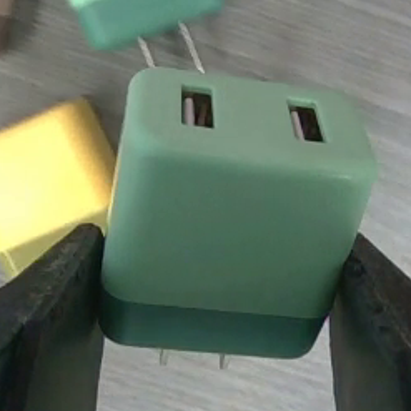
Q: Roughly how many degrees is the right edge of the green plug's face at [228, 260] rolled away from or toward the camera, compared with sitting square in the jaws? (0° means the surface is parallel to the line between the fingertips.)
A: away by 2°
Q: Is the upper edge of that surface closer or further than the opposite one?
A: closer
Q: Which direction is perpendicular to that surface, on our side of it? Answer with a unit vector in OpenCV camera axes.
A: x=0.02, y=0.63, z=-0.78
